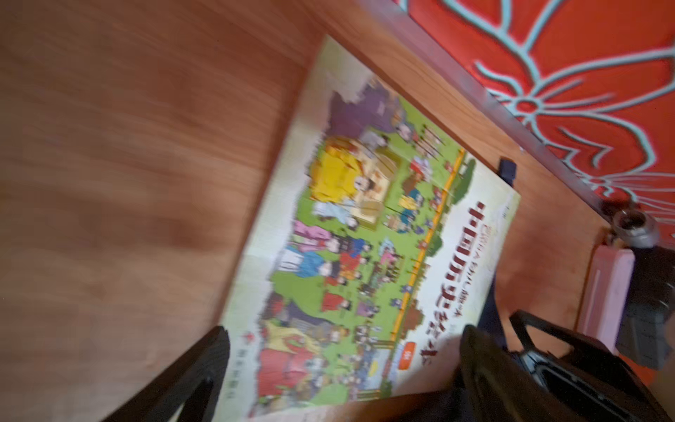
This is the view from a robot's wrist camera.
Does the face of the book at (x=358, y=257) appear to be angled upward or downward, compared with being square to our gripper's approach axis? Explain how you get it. Normal (right, down, forward): x=0.46, y=0.15, z=-0.88
Fingers: x=0.00, y=-0.47, z=0.88
Result: up
